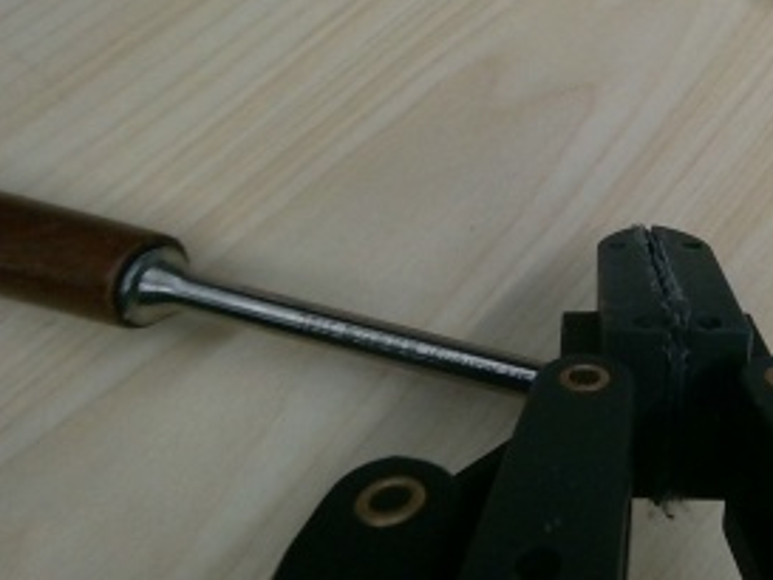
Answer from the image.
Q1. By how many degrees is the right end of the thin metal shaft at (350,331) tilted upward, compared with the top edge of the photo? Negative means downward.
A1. -14

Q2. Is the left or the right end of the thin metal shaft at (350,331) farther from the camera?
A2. the left end

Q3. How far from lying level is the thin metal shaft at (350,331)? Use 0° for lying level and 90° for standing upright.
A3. 3 deg

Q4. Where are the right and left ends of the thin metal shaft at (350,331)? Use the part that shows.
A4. (535,375) and (125,276)

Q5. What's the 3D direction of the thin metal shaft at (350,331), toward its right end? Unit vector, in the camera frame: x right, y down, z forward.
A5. (0.93, 0.25, -0.27)

